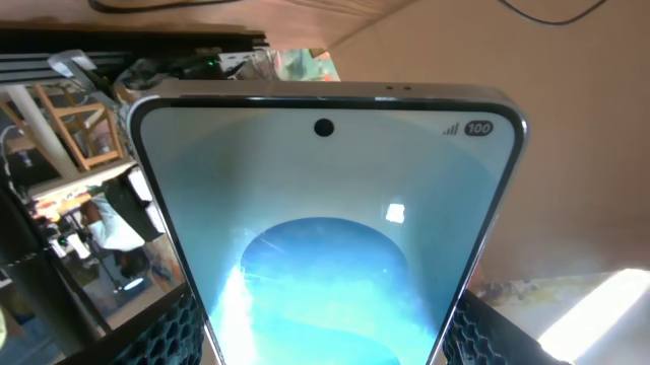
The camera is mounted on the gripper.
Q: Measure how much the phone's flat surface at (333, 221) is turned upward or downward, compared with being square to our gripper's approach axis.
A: Downward by 7 degrees.
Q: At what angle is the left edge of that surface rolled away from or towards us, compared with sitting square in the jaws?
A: Away from us by 2 degrees.
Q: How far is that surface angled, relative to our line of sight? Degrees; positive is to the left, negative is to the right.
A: 1
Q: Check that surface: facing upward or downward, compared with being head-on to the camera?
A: Downward.
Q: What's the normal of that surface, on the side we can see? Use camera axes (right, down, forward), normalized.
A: x=-0.04, y=0.54, z=-0.84
